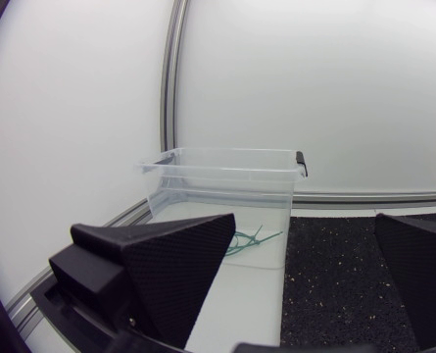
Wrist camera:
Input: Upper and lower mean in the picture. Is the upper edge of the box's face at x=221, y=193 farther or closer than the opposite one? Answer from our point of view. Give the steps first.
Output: Normal (right, down, forward): x=-0.31, y=0.55, z=-0.77
Result: closer
